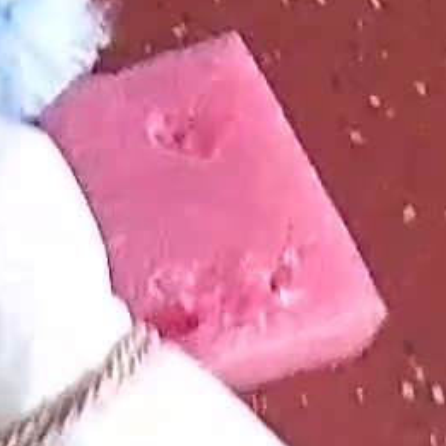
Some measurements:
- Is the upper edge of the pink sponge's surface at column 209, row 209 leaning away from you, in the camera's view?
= yes
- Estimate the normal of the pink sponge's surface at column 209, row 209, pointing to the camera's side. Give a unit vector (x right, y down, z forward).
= (0.03, -0.47, -0.88)
